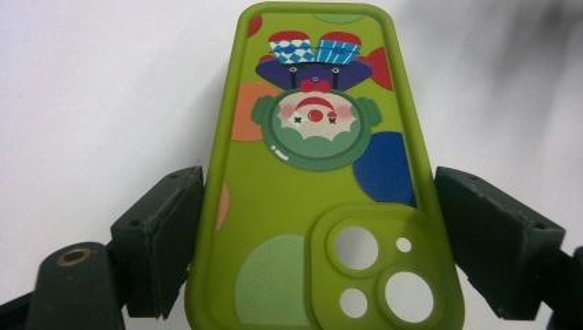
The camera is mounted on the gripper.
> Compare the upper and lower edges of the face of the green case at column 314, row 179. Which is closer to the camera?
lower
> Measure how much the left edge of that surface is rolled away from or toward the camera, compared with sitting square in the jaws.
away by 2 degrees
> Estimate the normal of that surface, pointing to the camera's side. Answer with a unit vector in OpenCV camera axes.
[-0.03, -0.51, -0.86]
